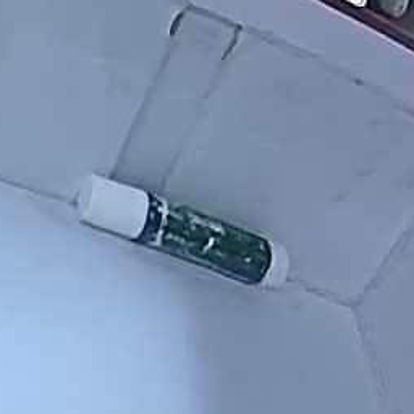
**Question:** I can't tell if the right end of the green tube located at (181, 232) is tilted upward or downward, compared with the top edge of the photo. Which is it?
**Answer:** downward

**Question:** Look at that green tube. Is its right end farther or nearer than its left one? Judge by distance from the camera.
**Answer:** farther

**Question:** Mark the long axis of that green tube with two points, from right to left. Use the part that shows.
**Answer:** (285, 274) and (74, 195)

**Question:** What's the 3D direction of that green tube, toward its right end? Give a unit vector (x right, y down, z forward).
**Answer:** (0.88, 0.29, 0.37)

